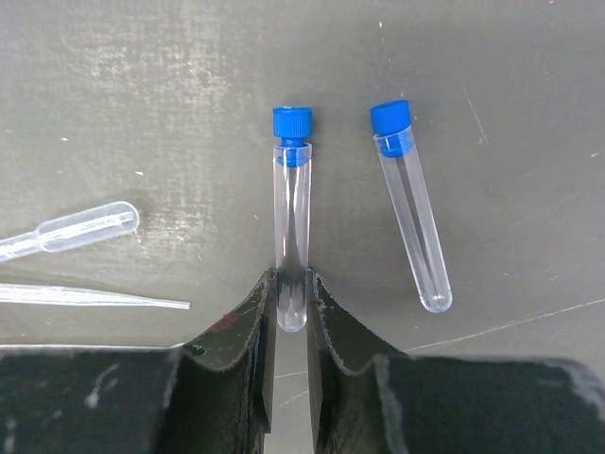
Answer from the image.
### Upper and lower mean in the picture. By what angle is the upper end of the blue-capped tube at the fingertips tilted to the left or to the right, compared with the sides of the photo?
to the right by 1°

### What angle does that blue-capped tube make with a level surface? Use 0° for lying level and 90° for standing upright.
4°

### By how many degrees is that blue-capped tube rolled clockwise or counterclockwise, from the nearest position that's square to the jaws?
clockwise by 1°

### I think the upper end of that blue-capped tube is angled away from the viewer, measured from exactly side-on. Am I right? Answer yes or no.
no

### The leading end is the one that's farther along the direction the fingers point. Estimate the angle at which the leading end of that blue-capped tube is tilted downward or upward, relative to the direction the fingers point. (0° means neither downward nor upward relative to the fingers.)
upward by 65°

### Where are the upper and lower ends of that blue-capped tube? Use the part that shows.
(294,107) and (291,331)

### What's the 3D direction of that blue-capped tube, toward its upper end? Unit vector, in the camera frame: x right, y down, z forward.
(0.02, -0.91, -0.41)

